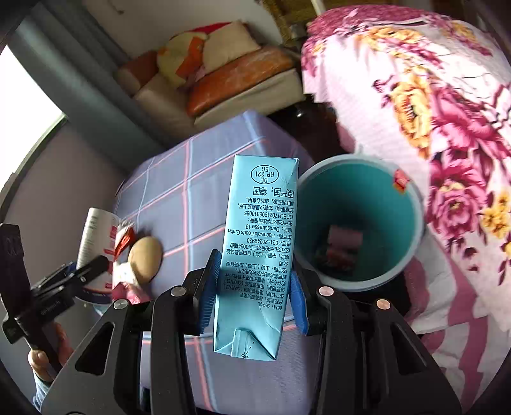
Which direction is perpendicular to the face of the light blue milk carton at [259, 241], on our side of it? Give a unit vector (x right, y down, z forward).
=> x=-0.15, y=-0.21, z=-0.97
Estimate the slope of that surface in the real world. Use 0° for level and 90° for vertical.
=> 24 degrees.
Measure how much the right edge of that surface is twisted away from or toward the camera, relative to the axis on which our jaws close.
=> Toward the camera by 10 degrees.
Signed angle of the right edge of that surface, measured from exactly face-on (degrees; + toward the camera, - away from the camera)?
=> 7
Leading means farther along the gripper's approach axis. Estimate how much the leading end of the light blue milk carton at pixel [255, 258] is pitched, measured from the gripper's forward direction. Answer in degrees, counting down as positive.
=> -63
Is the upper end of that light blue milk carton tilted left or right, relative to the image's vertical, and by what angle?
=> Right by 6 degrees.
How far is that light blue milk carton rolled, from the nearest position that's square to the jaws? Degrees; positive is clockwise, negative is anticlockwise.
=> 7
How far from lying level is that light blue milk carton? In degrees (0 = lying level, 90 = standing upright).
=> 14 degrees.
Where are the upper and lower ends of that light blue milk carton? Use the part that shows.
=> [265, 155] and [243, 359]
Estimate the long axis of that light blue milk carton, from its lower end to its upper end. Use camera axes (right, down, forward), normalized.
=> x=0.10, y=-0.97, z=0.21
